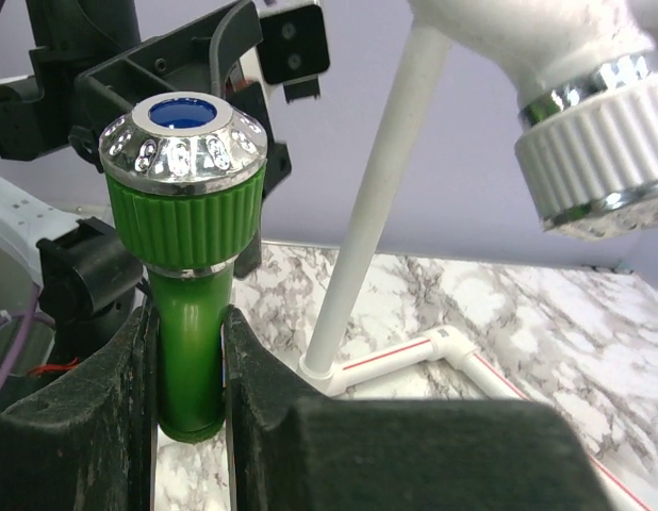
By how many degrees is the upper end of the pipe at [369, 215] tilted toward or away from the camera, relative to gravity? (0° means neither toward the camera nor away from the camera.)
0 degrees
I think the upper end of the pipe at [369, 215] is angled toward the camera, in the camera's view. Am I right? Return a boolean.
true
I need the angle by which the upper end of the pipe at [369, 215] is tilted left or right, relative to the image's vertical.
19 degrees right
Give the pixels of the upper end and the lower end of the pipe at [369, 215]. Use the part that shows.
[434, 25] and [312, 381]
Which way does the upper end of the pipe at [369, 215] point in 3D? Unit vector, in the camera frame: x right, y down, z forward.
(0.23, -0.80, -0.55)
